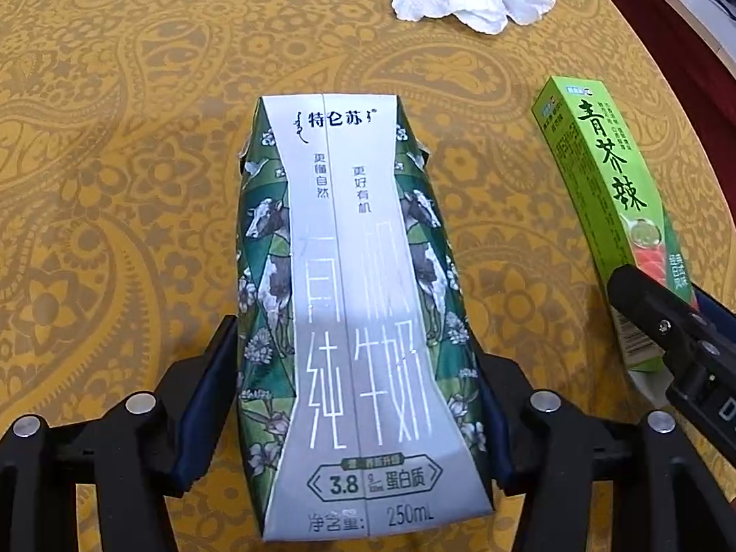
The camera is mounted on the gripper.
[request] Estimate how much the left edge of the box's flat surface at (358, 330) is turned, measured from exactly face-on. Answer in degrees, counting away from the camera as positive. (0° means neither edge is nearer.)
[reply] -4
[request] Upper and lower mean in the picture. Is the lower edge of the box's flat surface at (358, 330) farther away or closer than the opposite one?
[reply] closer
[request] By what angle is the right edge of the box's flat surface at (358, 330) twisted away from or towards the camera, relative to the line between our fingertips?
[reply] 1 deg away
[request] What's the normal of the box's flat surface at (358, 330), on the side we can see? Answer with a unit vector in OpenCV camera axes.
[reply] [0.09, -0.41, -0.91]
